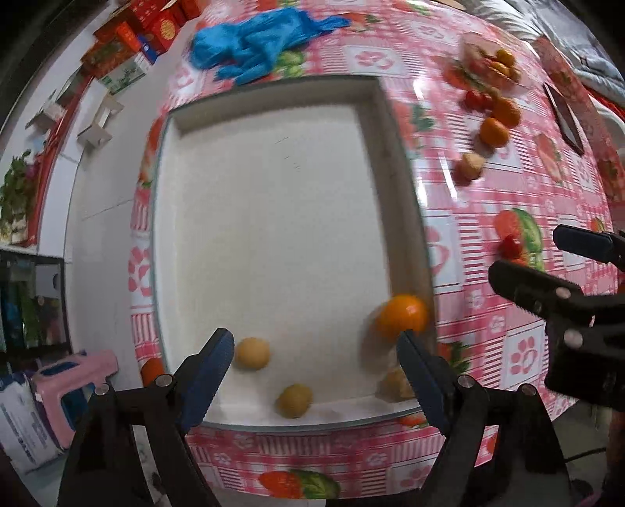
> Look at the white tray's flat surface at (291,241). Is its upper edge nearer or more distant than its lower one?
more distant
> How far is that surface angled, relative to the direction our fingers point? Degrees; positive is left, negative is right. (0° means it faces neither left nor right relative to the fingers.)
3
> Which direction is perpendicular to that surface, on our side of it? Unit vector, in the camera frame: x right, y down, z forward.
(-0.04, -0.12, -0.99)
